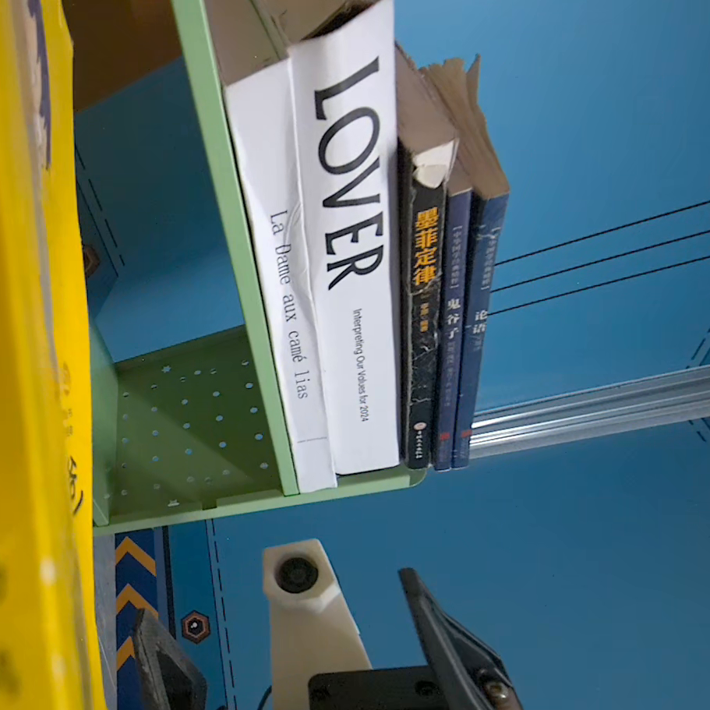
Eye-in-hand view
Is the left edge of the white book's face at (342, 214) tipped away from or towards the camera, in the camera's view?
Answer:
Towards the camera.
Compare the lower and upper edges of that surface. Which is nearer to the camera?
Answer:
The upper edge.
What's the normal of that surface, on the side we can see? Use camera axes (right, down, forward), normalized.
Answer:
(0.28, 0.67, -0.69)
